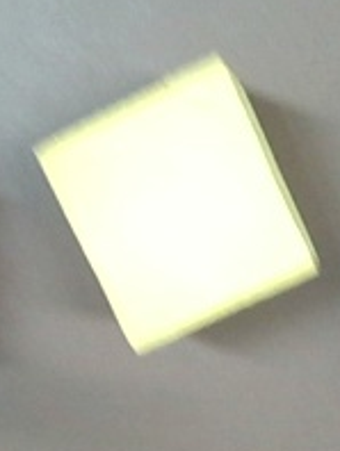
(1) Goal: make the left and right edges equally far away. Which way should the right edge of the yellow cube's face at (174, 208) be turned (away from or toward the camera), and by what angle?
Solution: turn it away from the camera by 10 degrees
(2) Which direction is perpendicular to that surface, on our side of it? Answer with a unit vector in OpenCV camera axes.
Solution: [-0.18, 0.03, -0.98]
